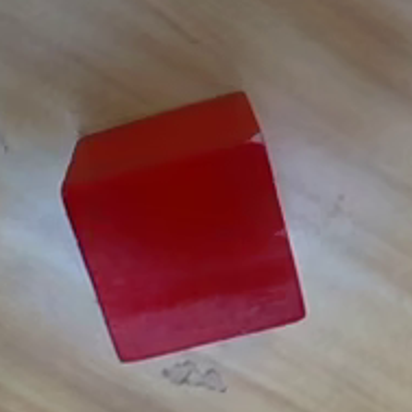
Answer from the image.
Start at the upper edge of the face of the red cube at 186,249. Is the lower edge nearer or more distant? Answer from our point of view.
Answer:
more distant
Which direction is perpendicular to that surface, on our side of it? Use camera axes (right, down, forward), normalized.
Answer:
x=0.02, y=0.34, z=-0.94
